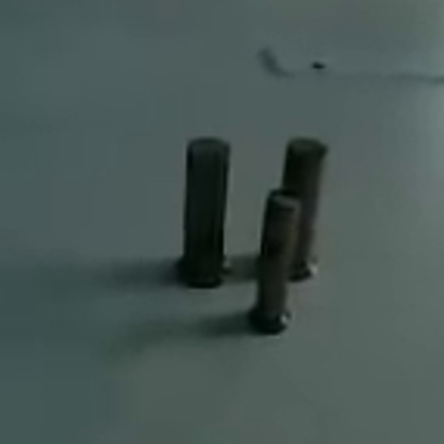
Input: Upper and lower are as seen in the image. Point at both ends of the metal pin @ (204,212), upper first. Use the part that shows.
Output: (210,137) and (202,287)
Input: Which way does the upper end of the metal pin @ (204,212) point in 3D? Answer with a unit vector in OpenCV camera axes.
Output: x=0.07, y=-0.84, z=-0.53
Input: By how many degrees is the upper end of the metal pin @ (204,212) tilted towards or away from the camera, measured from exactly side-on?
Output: towards by 32°
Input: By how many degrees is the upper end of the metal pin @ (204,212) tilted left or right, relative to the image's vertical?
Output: right by 3°
